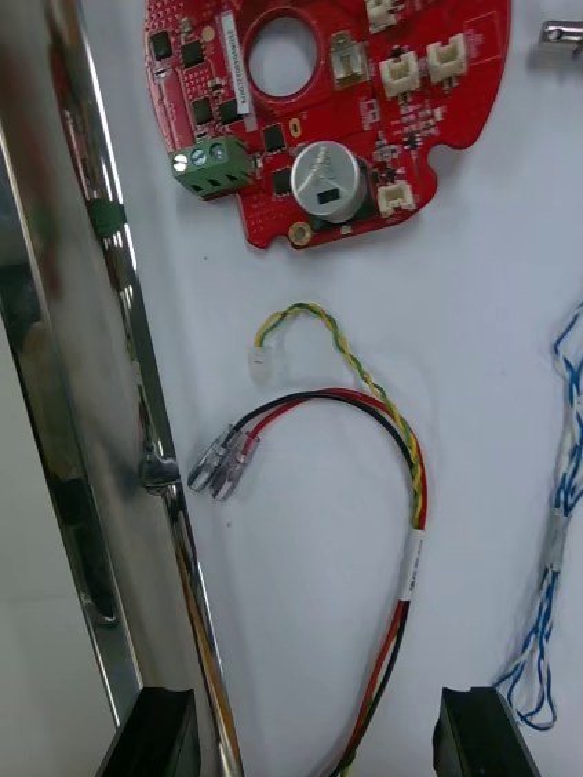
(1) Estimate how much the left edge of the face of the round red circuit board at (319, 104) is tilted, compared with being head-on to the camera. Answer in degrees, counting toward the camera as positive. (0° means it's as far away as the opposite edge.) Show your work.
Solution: Normal (right, down, forward): x=-0.27, y=0.18, z=-0.95
Result: -14
